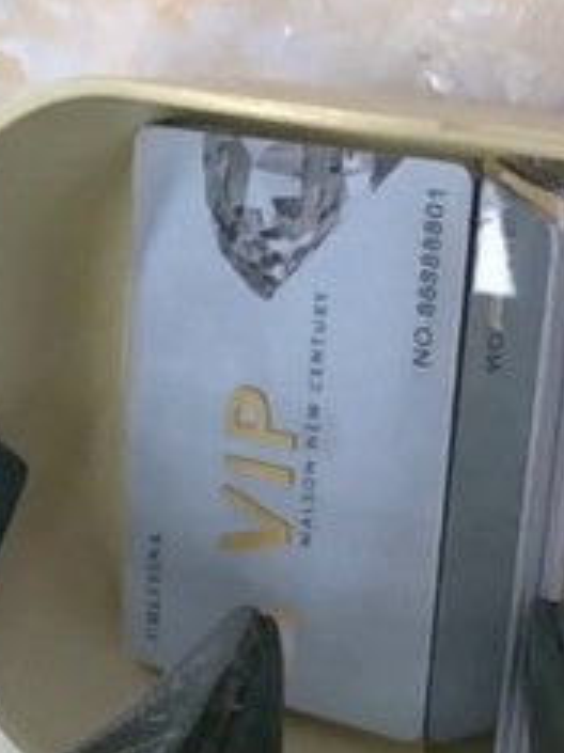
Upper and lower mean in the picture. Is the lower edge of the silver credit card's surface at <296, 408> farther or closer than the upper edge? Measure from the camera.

Farther

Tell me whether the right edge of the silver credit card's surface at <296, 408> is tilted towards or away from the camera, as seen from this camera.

Towards

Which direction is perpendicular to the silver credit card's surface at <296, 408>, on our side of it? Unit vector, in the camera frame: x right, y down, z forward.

x=-0.58, y=0.15, z=-0.80

